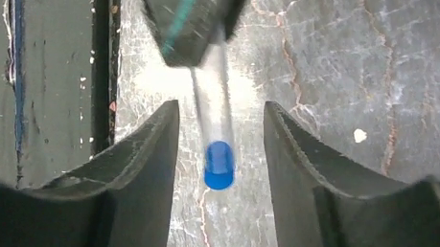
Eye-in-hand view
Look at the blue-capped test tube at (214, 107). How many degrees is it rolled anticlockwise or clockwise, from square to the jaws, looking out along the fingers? anticlockwise by 2°
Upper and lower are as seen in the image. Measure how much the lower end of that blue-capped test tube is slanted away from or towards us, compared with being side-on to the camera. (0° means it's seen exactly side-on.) away by 39°
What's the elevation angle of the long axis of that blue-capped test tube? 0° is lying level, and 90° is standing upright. 24°
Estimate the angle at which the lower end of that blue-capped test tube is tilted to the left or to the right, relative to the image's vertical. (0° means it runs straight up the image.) right by 4°
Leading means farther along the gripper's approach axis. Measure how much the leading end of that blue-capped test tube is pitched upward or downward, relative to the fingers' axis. up by 70°
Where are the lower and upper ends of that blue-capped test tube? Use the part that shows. (220, 190) and (208, 29)
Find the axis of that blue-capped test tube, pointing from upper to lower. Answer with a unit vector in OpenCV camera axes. (0.05, 0.77, 0.63)
